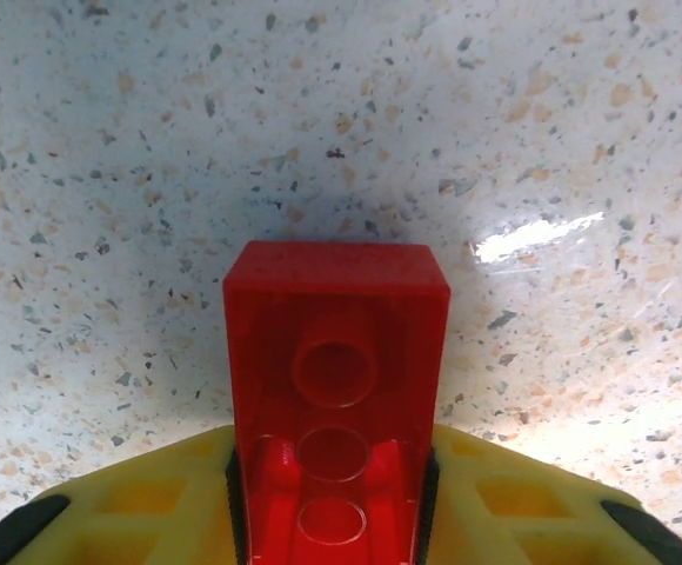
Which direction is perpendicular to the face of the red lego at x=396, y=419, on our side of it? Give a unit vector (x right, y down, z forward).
x=0.02, y=0.34, z=-0.94

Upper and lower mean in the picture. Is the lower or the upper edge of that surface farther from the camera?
The lower edge

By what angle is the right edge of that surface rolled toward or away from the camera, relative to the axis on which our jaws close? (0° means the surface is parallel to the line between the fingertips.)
0°

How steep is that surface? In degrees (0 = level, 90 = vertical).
4°

